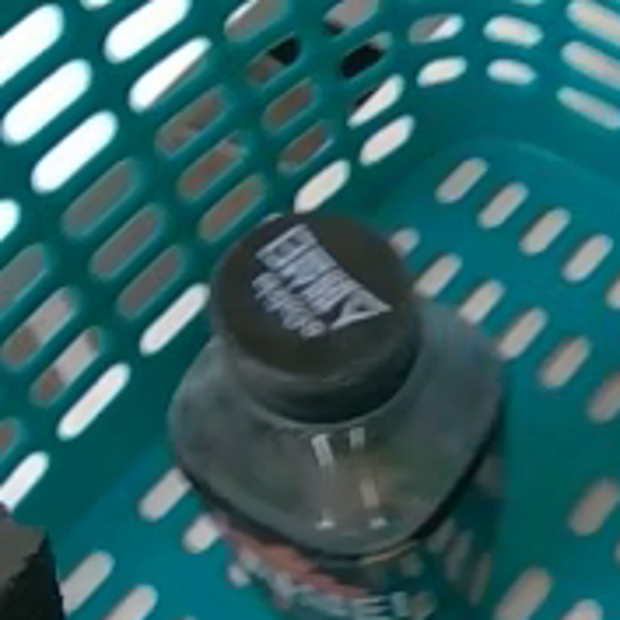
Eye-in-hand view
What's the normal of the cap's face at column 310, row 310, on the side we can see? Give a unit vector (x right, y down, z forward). [-0.12, -0.50, -0.86]
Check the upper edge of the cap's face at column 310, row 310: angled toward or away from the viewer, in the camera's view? Away from the viewer.
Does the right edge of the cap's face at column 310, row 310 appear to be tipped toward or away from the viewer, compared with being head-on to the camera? Toward the viewer.
